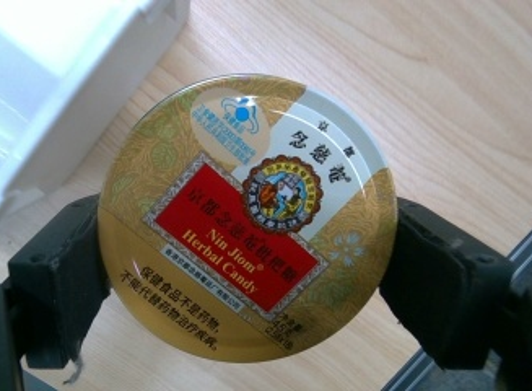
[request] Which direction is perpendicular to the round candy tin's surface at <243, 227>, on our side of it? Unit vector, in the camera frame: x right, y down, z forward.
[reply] x=0.16, y=0.19, z=-0.97
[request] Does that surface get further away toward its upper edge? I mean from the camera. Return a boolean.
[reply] false
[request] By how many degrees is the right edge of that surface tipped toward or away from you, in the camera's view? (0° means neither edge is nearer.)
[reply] 6 degrees away from me
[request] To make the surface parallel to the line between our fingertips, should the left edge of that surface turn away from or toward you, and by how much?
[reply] 0 degrees
